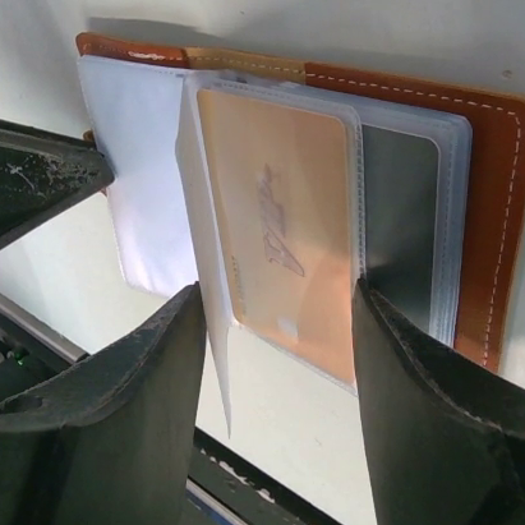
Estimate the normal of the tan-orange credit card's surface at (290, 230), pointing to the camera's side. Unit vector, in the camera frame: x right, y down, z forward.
[-0.66, 0.49, -0.56]
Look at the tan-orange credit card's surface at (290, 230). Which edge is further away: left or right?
left
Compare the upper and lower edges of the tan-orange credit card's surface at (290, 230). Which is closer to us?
upper
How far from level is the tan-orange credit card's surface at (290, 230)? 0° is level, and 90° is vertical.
2 degrees
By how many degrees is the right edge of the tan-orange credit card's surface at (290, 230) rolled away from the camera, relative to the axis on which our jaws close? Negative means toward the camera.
-40
